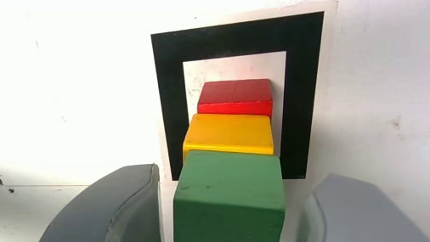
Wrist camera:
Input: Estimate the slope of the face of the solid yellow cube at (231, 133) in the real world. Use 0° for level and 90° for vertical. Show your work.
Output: Normal (right, down, forward): (-0.02, -0.94, -0.35)
Up: (-0.07, 0.38, -0.92)
Result: 88 degrees.
